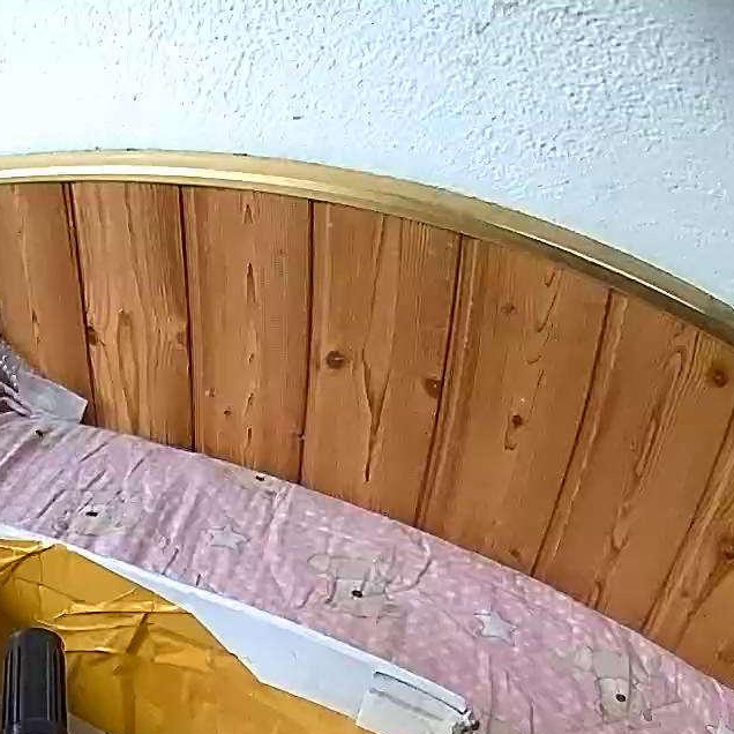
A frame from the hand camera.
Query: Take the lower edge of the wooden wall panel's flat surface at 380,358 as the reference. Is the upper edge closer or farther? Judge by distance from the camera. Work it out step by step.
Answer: Normal (right, down, forward): x=-0.28, y=0.29, z=-0.91
Result: closer
